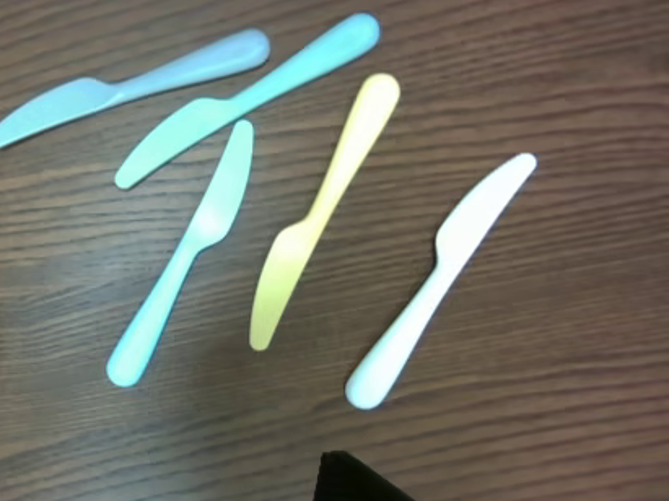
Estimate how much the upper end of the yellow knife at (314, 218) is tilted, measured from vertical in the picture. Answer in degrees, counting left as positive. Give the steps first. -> Ends: upper (392, 76); lower (245, 343)
Result: -29
